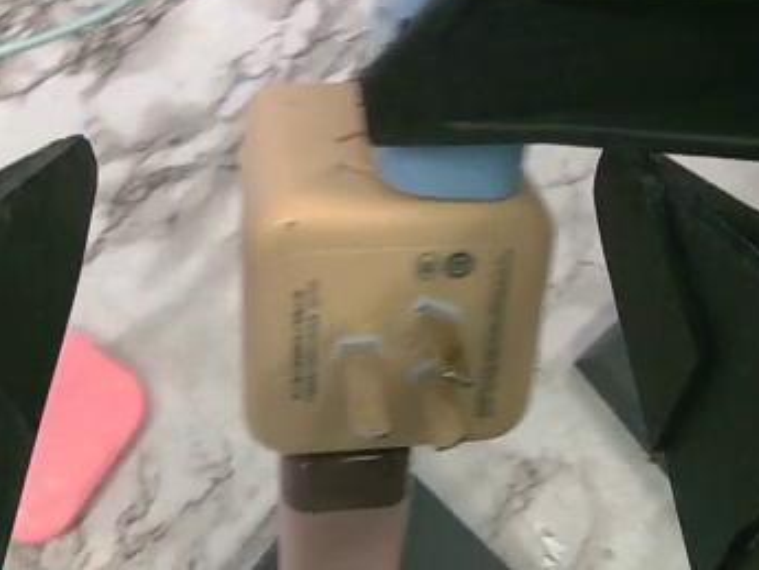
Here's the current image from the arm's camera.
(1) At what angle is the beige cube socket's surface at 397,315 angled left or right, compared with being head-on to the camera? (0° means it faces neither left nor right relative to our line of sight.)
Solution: right by 10°
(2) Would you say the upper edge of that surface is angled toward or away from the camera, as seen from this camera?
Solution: toward
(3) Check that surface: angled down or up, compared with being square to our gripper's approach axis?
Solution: up
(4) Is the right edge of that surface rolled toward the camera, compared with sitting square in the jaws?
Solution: no
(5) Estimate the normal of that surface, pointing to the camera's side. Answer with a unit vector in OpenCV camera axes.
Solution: [0.13, 0.54, -0.83]
